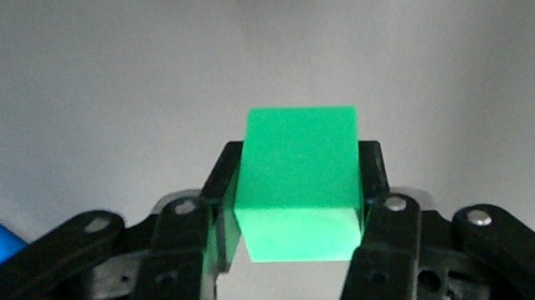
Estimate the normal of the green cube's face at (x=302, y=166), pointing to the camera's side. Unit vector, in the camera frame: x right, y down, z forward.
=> x=-0.10, y=-0.54, z=-0.84
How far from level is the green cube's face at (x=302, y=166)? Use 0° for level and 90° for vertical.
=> 89 deg
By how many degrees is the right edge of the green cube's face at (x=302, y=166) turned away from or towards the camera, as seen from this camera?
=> towards the camera by 3 deg
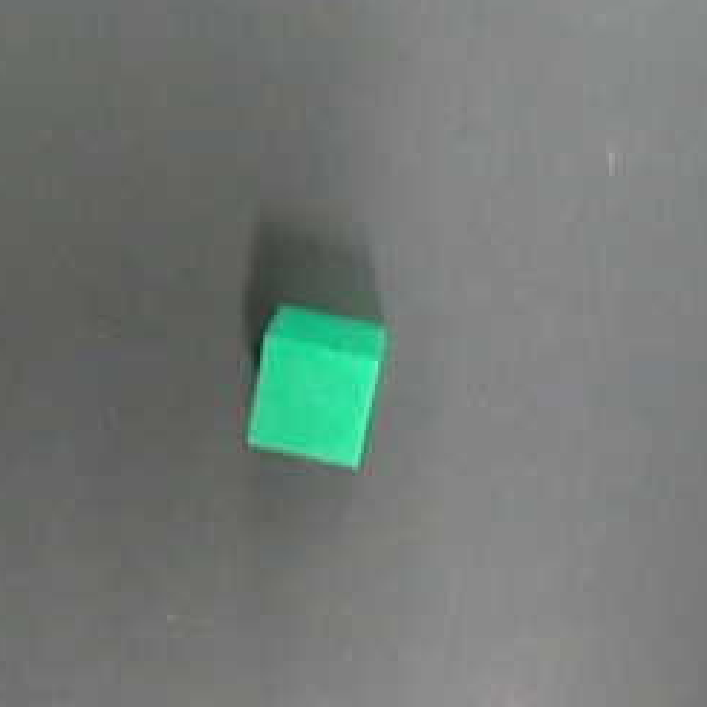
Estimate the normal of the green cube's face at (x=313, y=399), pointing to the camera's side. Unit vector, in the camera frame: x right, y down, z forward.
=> x=-0.12, y=0.26, z=-0.96
